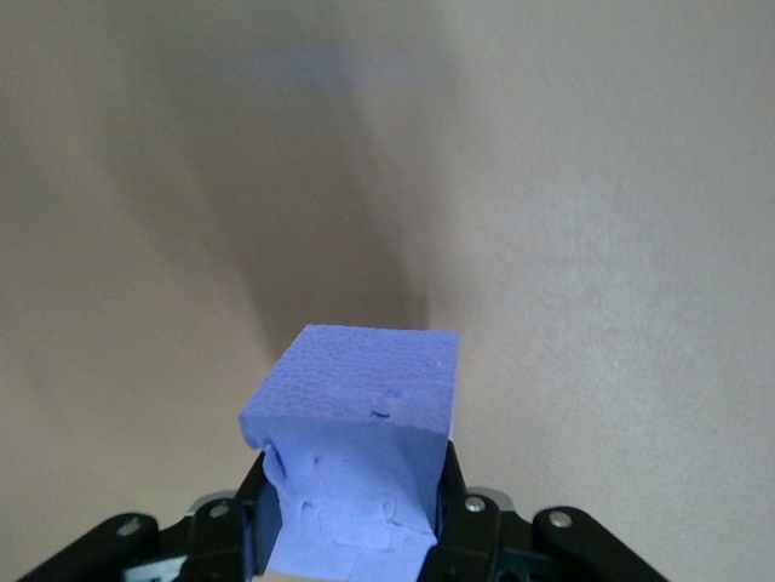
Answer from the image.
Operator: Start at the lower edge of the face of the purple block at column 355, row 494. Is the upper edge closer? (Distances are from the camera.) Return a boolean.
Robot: True
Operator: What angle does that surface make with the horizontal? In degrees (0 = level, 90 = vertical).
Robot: 1°
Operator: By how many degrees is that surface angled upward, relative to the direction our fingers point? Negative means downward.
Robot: -10
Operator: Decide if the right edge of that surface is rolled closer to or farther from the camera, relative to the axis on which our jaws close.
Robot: Closer to the camera
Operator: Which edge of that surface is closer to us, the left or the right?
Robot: The right edge
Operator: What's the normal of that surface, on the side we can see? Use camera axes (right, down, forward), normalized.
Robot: x=-0.14, y=0.28, z=-0.95
